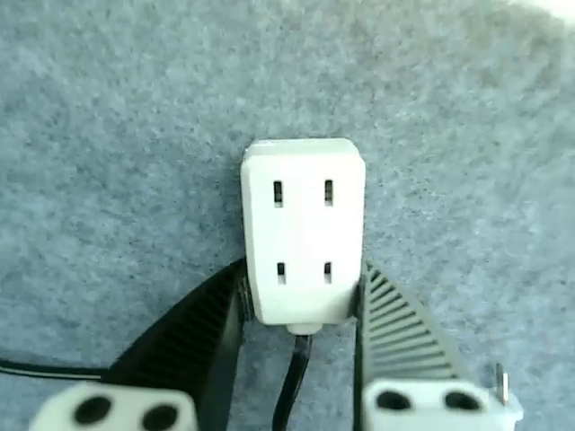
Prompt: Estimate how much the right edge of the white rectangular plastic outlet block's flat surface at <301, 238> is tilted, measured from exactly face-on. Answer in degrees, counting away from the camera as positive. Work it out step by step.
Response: Normal (right, down, forward): (0.02, 0.37, -0.93)
Result: 3

